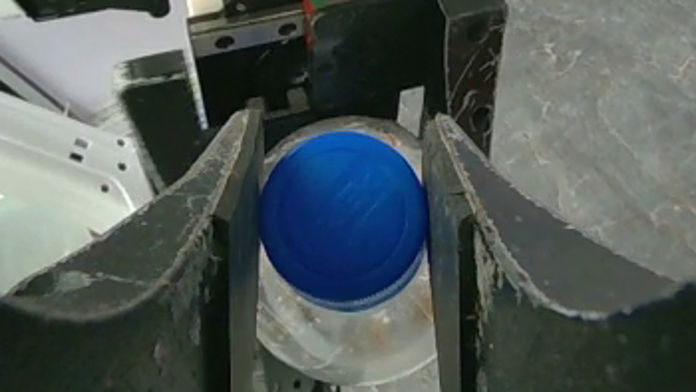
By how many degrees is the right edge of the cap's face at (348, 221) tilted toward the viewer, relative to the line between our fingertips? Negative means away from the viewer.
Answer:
-3
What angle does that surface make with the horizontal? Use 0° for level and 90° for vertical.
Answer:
44°
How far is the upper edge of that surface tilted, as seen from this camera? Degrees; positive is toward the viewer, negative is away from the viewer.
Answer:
0
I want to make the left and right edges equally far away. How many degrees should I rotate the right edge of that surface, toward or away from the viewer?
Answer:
turn it toward the viewer by 3°
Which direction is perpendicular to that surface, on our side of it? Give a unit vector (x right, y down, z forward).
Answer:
[0.05, -0.03, -1.00]
